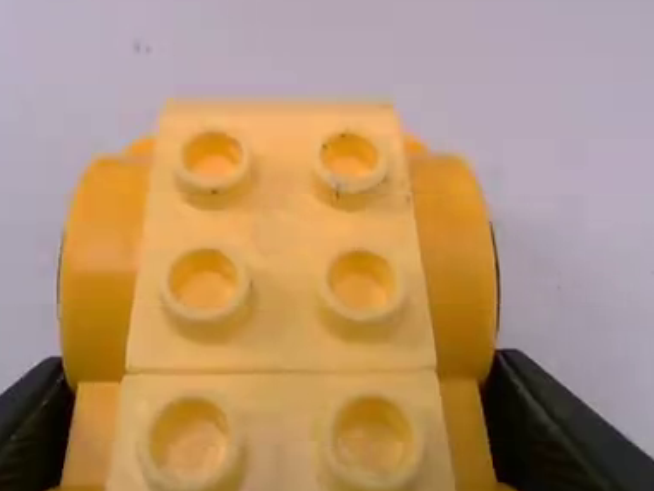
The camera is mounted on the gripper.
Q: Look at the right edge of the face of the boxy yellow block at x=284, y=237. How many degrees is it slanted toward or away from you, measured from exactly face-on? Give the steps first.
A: Normal (right, down, forward): (0.07, -0.39, -0.92)
Result: Away by 1°.
